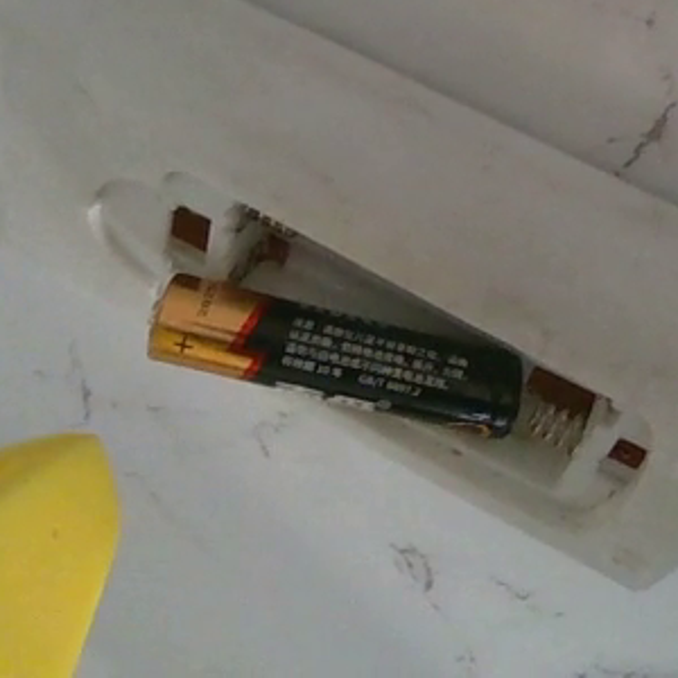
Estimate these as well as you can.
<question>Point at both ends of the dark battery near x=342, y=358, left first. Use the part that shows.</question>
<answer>x=156, y=311 and x=520, y=402</answer>
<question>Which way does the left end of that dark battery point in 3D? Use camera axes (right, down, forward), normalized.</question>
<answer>x=-0.97, y=-0.26, z=0.01</answer>
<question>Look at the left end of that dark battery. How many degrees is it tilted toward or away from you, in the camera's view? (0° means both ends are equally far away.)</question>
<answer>0°</answer>
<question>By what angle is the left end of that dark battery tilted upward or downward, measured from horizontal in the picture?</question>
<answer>14° up</answer>
